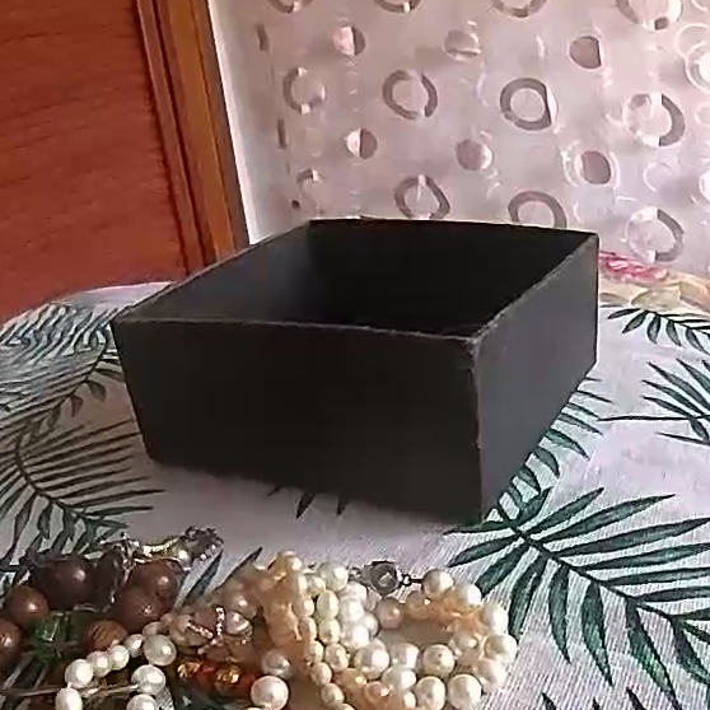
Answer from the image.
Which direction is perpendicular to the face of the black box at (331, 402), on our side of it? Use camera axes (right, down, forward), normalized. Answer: x=-0.49, y=0.39, z=-0.78
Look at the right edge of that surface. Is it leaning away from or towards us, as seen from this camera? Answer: towards
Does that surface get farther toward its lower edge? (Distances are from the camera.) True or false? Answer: true
